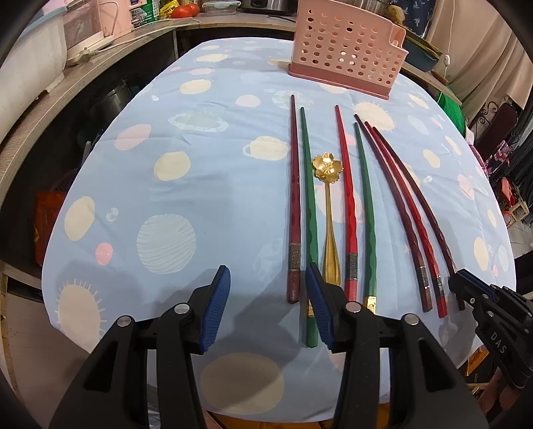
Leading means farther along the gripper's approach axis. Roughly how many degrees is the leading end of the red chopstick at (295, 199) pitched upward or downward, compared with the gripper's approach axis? up by 46 degrees
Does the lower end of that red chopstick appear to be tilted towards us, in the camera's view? yes
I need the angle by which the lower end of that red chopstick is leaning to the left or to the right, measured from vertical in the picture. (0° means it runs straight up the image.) 0 degrees
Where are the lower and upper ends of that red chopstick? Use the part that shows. (293, 303) and (291, 95)
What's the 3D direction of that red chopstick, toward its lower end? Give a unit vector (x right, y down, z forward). x=-0.07, y=0.88, z=-0.48
